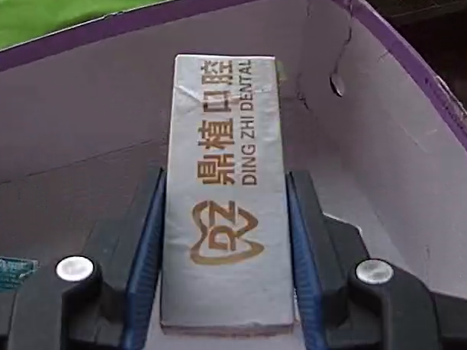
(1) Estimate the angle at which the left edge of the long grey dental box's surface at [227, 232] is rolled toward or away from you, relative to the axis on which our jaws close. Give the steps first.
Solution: Normal (right, down, forward): [0.03, -0.50, -0.87]
Line between the fingertips: [1.00, 0.00, 0.02]
Result: toward me by 1°
